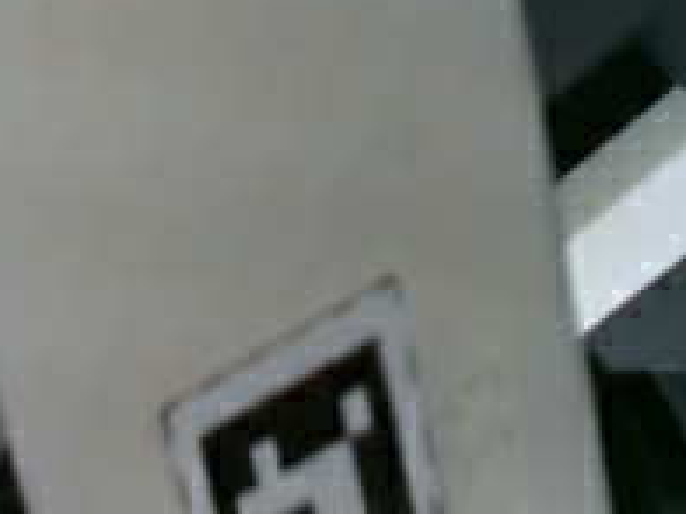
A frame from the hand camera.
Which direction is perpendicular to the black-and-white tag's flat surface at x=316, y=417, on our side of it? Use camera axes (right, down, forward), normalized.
[0.01, 0.33, -0.94]
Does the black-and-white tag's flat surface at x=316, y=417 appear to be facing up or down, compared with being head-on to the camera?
down
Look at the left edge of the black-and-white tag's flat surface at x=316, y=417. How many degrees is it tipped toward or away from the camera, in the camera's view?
away from the camera by 3°
